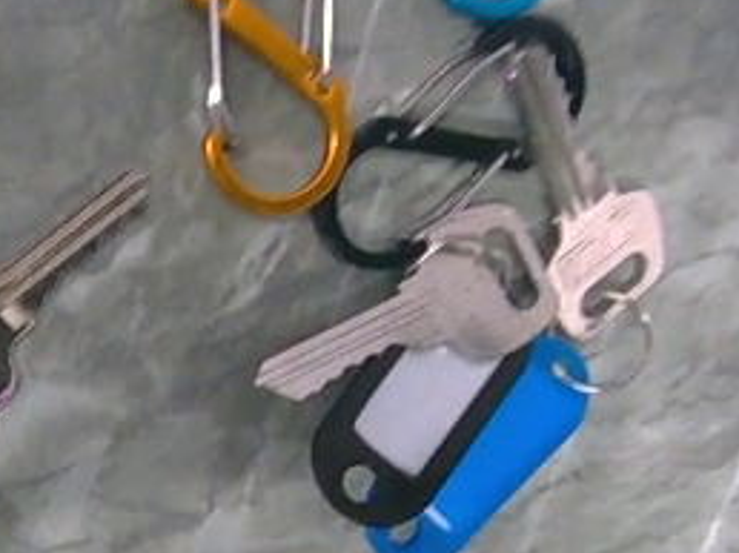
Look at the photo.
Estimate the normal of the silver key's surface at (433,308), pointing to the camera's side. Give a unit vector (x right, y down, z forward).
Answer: (0.40, -0.16, -0.90)
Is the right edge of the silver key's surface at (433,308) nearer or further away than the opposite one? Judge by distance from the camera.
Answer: further away
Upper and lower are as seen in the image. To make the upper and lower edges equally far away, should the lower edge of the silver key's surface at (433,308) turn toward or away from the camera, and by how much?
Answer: turn it 8° away from the camera
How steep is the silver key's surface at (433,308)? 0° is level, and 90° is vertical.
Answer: 17°
